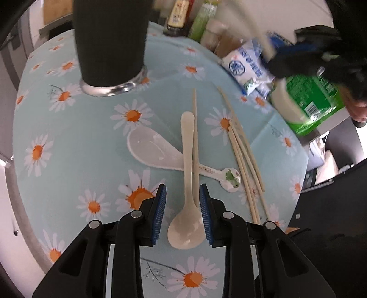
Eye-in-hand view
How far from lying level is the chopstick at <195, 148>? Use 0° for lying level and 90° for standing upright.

2°

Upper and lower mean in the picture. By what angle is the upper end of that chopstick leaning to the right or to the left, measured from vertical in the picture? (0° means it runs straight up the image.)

To the left by 1°

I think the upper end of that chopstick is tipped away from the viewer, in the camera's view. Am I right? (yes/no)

Yes

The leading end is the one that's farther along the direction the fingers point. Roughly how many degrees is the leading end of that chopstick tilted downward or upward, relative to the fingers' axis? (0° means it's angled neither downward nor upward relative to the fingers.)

Upward by 48°

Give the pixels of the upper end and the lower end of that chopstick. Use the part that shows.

<194, 88> and <196, 208>

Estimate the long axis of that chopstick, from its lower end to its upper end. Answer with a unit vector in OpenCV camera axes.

[0.02, -0.88, 0.47]

